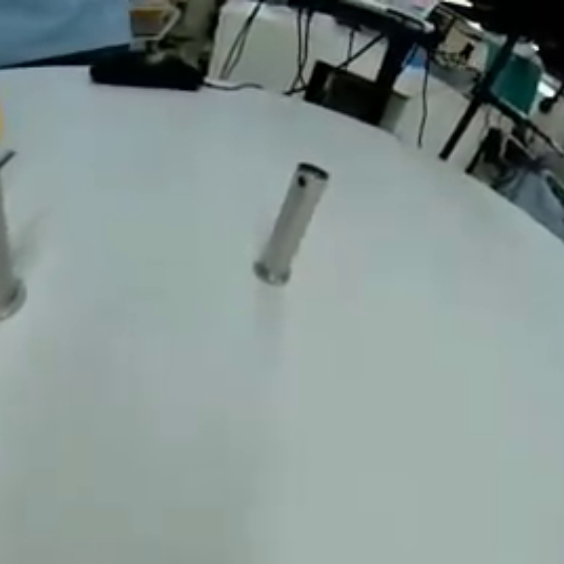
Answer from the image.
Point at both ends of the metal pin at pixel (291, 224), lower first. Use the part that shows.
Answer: (267, 282) and (315, 166)
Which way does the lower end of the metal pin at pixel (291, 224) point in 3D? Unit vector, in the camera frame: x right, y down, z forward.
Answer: x=-0.33, y=0.72, z=0.61
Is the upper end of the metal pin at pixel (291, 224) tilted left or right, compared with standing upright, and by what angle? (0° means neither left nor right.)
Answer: 0°
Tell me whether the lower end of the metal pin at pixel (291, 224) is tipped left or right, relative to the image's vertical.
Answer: left
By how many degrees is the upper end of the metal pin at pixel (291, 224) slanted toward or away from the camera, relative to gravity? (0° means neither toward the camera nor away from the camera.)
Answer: toward by 1°
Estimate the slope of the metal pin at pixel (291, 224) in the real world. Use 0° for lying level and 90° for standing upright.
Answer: 89°
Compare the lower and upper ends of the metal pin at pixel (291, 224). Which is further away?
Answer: lower
